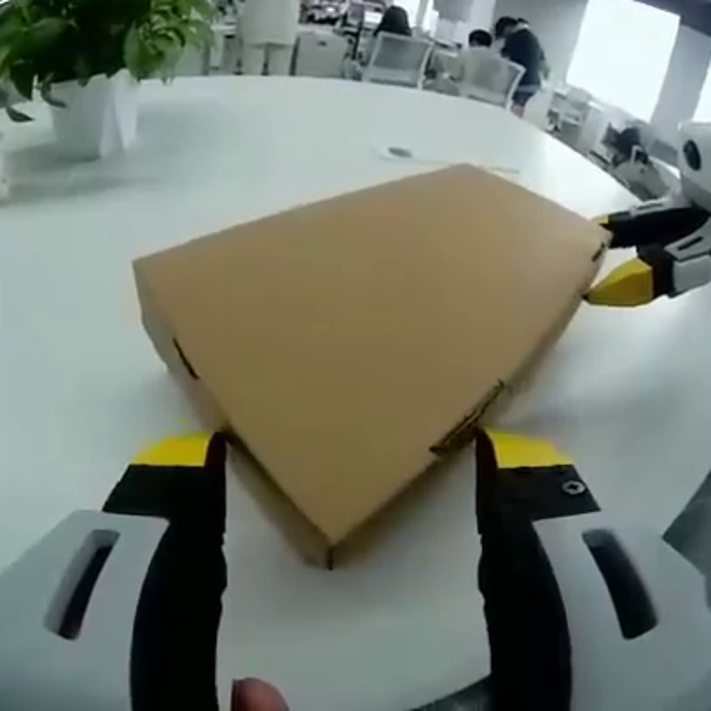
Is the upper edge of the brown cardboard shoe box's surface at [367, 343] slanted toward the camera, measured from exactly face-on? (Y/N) N
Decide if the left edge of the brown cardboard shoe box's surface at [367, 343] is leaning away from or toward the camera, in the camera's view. Toward the camera
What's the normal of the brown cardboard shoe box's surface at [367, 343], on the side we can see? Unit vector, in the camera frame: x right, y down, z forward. (0.13, -0.63, -0.77)
